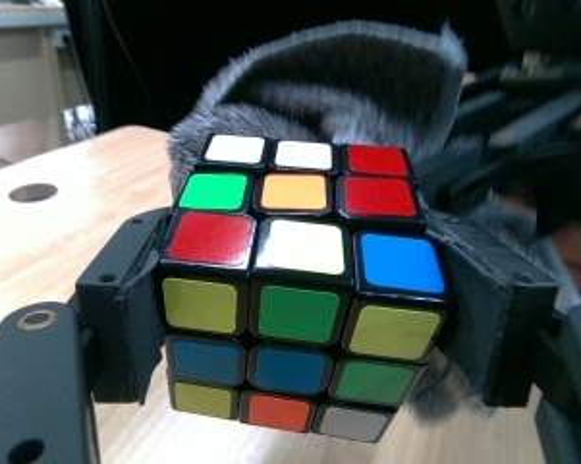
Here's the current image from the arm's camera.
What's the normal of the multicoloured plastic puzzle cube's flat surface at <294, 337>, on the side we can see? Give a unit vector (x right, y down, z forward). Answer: [-0.06, 0.54, -0.84]
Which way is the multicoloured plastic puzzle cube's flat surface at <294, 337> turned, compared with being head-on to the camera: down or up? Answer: down
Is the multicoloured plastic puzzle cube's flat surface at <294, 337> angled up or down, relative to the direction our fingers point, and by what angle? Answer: 15° down
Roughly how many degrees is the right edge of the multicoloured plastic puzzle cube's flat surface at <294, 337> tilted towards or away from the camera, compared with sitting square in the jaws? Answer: 8° towards
